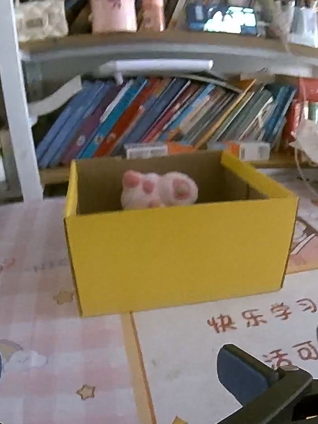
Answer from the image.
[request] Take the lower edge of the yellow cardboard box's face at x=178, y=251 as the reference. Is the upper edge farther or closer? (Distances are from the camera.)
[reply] closer
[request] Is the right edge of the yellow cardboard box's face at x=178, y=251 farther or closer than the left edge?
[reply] farther
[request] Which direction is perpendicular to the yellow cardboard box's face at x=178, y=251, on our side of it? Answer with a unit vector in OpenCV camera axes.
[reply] [0.20, 0.41, -0.89]
